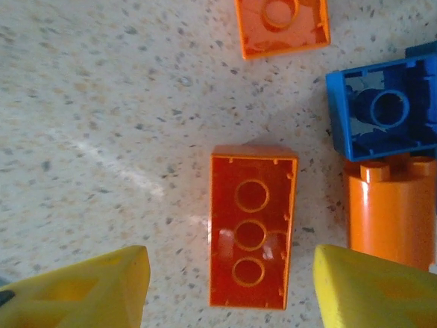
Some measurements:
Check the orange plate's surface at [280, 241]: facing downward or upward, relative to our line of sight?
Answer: down
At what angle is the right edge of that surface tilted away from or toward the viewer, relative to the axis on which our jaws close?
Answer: 6° toward
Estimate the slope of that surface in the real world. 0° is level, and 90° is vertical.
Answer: 4°
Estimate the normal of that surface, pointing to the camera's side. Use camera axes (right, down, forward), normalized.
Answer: [-0.14, 0.26, -0.96]
